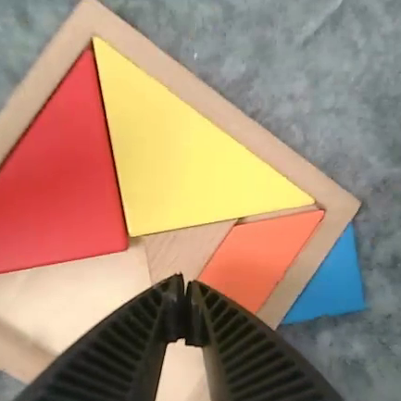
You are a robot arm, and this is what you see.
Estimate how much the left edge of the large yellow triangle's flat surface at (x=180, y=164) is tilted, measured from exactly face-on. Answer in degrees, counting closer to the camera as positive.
3
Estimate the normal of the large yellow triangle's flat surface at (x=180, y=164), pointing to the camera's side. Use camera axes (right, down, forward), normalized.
x=0.09, y=0.00, z=-1.00
